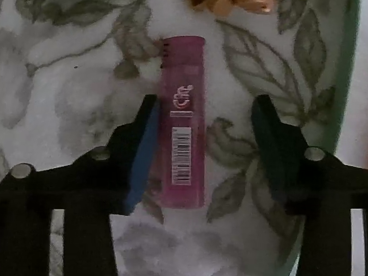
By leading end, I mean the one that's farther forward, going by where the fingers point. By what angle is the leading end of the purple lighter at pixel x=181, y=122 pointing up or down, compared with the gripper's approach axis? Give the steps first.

Ends: upper x=180, y=36; lower x=185, y=208
Axis, lower to upper (right, down, forward): x=-0.02, y=-1.00, z=0.00
Fingers: x=0.06, y=-0.61, z=0.79
Result: 53° up

